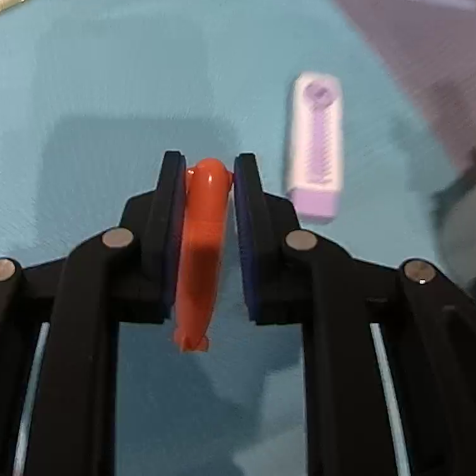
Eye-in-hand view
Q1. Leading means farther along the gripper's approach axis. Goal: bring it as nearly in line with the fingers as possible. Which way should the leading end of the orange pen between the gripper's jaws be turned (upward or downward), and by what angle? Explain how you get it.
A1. Ends: upper 212,158; lower 191,351
Axis, lower to upper (right, down, forward): (0.10, -0.99, -0.12)
Fingers: (-0.07, -0.65, 0.76)
Result: Turn it downward by 57°

